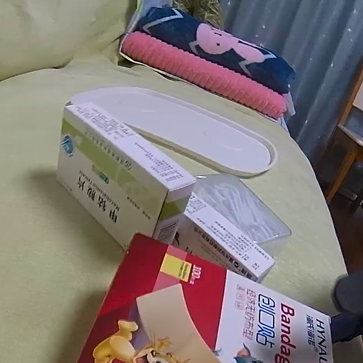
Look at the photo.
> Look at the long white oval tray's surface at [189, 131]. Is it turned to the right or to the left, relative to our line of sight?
Right.
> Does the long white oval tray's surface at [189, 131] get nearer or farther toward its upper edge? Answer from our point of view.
Farther.
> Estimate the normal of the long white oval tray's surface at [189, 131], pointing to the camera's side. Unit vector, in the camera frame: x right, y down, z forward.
(0.32, -0.85, -0.42)
